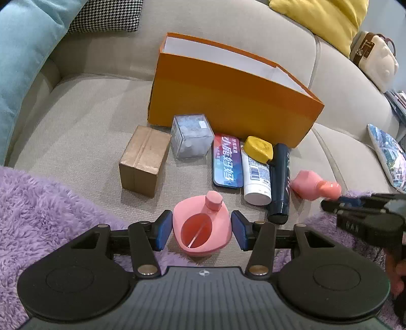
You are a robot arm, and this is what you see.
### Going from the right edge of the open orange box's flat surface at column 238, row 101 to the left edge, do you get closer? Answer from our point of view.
Yes

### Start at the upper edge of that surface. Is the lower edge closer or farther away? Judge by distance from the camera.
Farther away

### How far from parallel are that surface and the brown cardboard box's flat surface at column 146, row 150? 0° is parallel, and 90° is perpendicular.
84°

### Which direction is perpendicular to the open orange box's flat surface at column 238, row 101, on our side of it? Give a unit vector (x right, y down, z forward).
(0.09, 0.75, -0.65)

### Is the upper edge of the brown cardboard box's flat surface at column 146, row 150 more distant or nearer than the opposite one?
More distant

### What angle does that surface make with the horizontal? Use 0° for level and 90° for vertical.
3°

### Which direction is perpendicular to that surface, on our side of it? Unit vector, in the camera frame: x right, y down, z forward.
(0.29, -0.57, -0.77)

